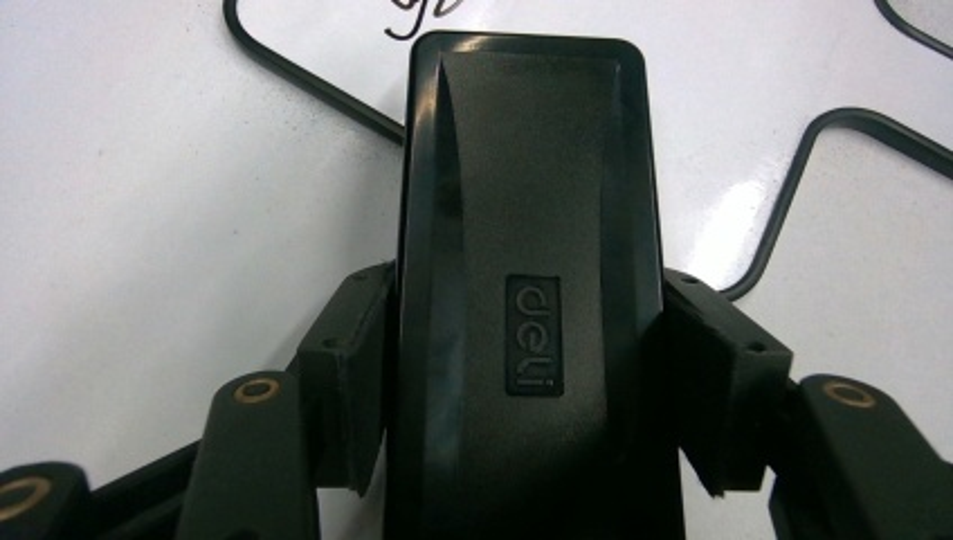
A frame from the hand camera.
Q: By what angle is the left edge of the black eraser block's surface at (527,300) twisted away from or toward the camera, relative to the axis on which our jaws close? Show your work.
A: Normal (right, down, forward): [0.03, -0.23, -0.97]
Line between the fingertips: [1.00, 0.00, 0.00]
Result: 2° toward
